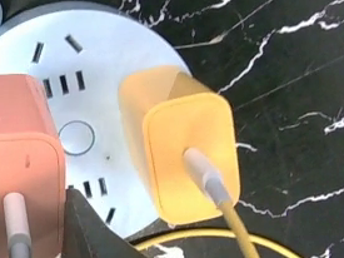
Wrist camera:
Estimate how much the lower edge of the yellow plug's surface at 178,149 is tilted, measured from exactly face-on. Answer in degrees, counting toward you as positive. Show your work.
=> Normal (right, down, forward): x=0.23, y=0.29, z=-0.93
Result: -20
